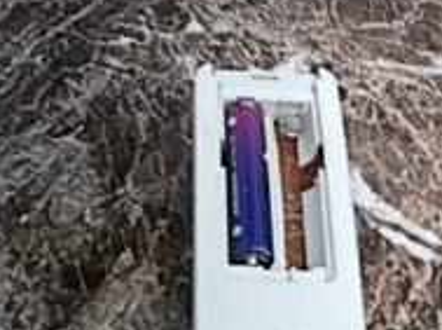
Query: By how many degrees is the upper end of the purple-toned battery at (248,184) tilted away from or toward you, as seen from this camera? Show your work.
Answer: Ends: upper (245,101); lower (250,268)
Axis, lower to upper (right, down, forward): x=-0.01, y=-0.80, z=0.60
Result: Away by 36°.
